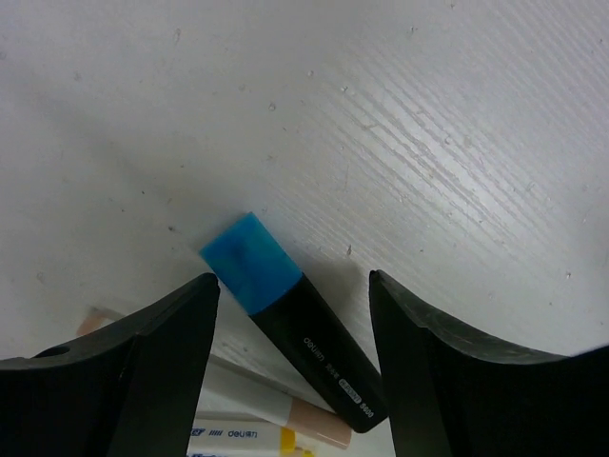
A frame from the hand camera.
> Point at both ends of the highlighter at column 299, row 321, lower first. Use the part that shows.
column 383, row 420 and column 224, row 231
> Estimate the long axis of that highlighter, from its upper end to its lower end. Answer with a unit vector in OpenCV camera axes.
(0.62, 0.77, 0.13)
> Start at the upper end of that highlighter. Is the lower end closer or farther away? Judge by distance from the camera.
Farther away.
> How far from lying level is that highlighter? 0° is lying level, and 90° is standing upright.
2 degrees.
